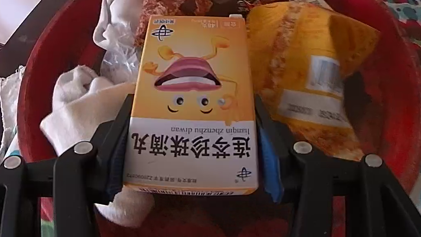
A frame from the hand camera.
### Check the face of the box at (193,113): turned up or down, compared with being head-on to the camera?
up

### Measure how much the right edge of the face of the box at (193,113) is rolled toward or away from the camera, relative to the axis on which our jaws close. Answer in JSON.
{"direction": "toward", "degrees": 2}

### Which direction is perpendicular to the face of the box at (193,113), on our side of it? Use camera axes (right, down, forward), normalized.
[0.04, -0.36, -0.93]

